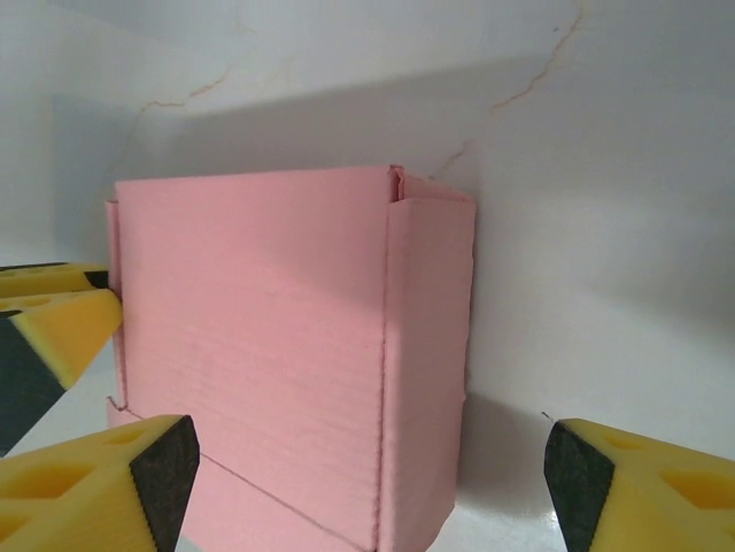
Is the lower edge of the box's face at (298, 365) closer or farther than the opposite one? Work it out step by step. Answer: Normal (right, down, forward): [-0.59, 0.10, -0.80]
Result: farther
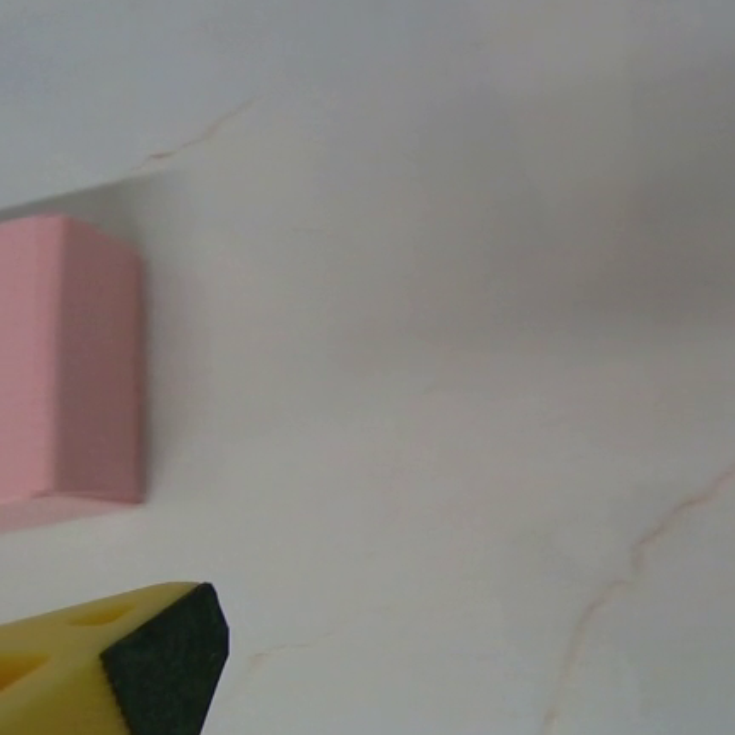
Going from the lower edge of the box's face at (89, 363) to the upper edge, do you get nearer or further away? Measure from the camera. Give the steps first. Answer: Normal (right, down, forward): [0.90, -0.17, -0.41]
Result: further away
